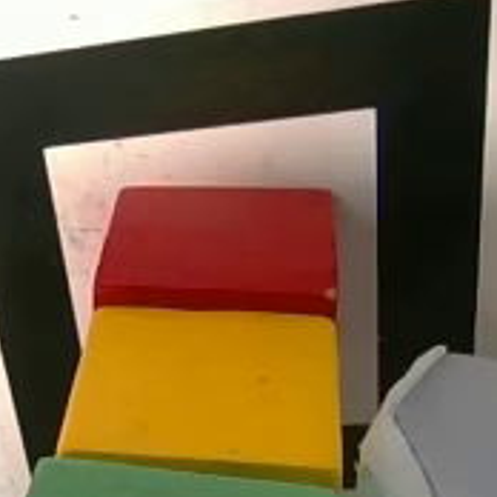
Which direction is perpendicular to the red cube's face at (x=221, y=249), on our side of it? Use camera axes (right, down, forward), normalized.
(0.04, -0.89, -0.46)
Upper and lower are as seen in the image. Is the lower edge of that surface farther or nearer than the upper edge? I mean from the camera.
Nearer.
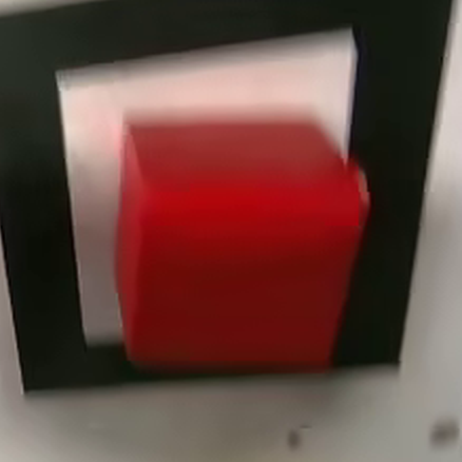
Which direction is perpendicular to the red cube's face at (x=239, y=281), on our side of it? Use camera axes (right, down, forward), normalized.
(0.20, 0.49, -0.85)
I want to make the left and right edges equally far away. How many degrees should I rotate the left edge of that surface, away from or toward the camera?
Turn it 14° away from the camera.
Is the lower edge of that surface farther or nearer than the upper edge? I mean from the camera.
Farther.
